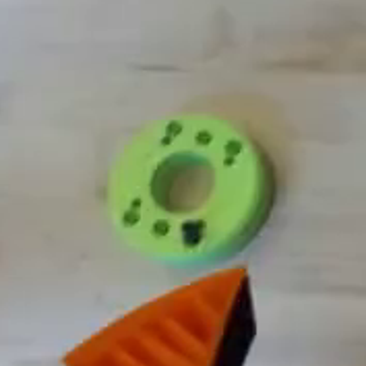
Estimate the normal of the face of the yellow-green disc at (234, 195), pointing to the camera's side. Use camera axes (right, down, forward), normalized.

x=-0.39, y=-0.37, z=-0.84

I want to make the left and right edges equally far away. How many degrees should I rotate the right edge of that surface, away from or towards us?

Turn it away from us by 21°

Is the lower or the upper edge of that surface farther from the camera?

Upper

